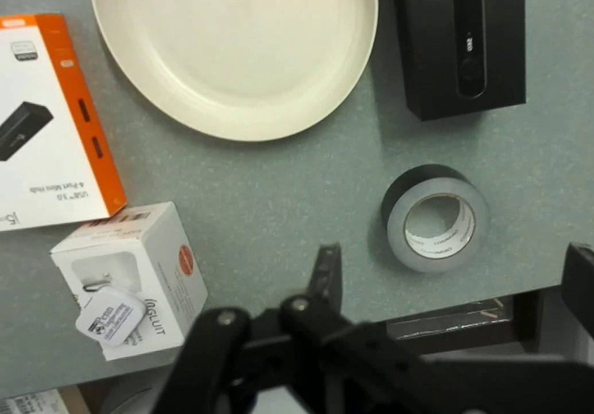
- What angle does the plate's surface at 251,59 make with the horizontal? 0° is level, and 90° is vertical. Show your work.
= Normal (right, down, forward): [-0.06, 0.39, -0.92]
Up: [-0.06, 0.38, -0.92]
Result: 1 deg
